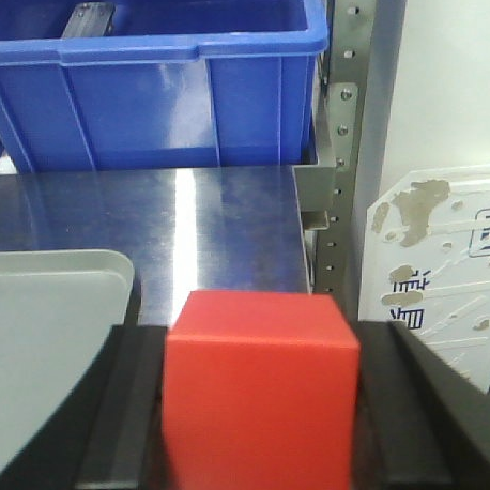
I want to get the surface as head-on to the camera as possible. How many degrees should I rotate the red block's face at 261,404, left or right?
turn it 3 deg left
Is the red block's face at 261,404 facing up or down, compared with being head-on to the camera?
down
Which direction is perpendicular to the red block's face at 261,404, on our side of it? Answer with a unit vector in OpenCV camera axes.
[0.02, 0.21, -0.98]
